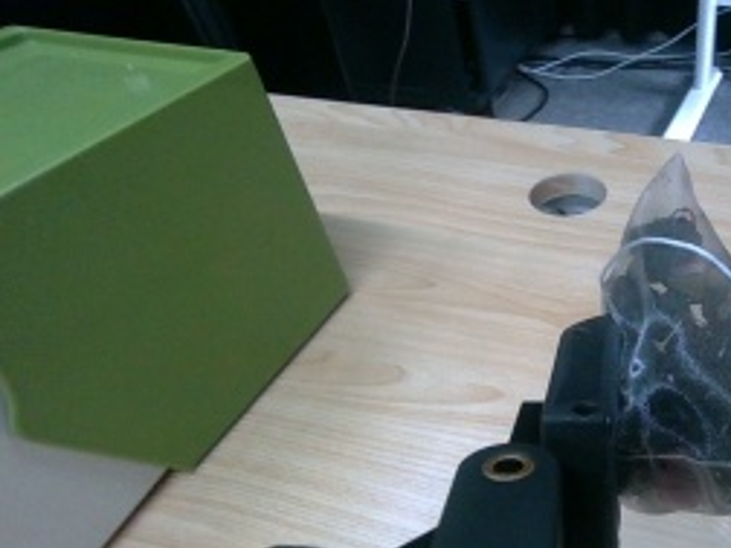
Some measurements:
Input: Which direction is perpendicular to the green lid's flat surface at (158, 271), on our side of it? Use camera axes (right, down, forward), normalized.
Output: x=0.80, y=0.15, z=-0.58
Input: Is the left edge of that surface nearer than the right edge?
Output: Yes
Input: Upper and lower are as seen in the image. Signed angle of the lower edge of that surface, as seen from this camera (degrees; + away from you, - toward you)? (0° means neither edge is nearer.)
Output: 11
